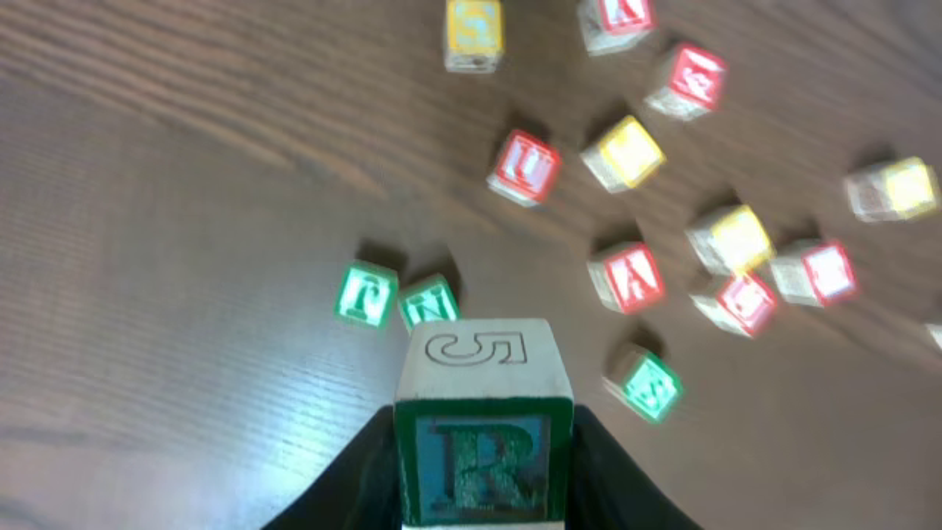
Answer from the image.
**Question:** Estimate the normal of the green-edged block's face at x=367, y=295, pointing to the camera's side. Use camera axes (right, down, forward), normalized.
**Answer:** (0.11, 0.02, -0.99)

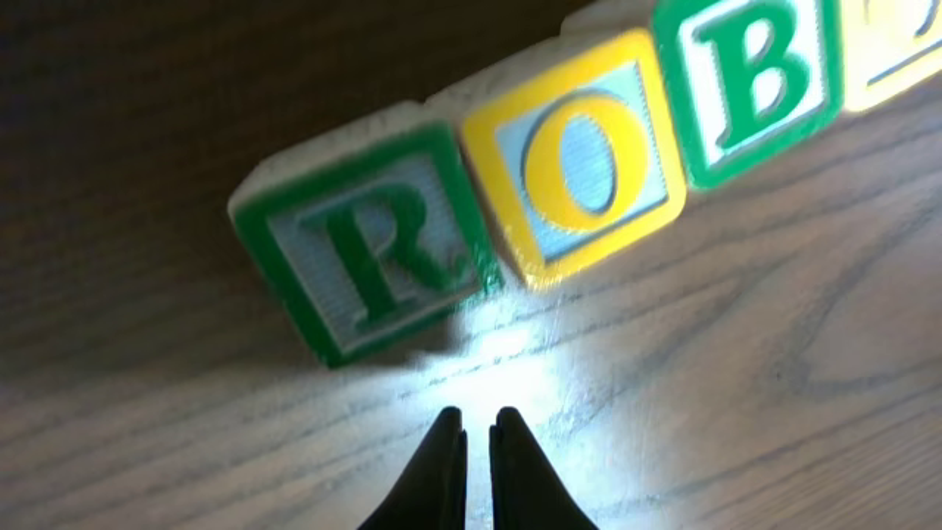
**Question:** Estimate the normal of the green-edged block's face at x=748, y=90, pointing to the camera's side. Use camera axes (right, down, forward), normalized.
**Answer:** (0.24, 0.35, -0.90)

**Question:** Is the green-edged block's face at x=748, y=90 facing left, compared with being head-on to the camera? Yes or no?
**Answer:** No

